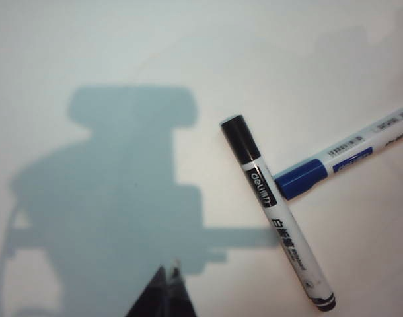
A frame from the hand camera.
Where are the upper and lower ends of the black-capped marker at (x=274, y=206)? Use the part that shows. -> (x=228, y=118) and (x=328, y=310)
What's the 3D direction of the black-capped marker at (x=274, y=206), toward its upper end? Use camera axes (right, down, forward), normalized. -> x=-0.46, y=-0.88, z=-0.05
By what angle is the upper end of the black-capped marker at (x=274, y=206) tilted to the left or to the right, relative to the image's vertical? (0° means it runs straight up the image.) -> 27° left
